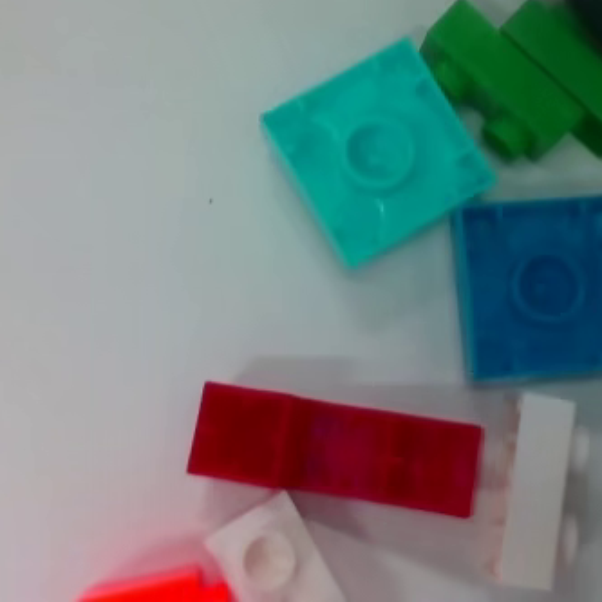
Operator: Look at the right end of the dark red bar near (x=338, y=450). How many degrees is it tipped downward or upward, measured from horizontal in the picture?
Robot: Downward by 11 degrees
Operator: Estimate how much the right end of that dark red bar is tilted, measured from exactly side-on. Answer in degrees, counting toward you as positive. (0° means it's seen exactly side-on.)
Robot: -5
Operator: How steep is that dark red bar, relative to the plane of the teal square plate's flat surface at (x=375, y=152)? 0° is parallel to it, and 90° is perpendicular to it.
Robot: 2 degrees
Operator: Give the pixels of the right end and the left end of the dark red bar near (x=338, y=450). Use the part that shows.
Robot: (x=480, y=478) and (x=195, y=423)
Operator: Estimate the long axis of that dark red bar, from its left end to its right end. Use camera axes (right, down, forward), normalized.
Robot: x=0.98, y=0.21, z=0.02
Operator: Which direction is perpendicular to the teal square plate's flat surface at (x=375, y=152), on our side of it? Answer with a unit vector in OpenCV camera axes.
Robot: x=0.00, y=-0.05, z=-1.00
